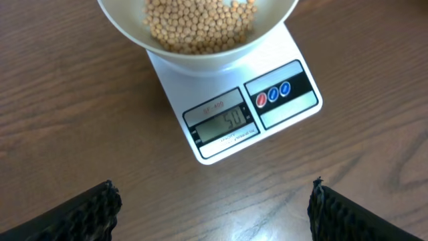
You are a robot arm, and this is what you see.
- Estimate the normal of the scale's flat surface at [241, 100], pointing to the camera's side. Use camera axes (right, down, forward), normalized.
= [0.03, -0.05, -1.00]
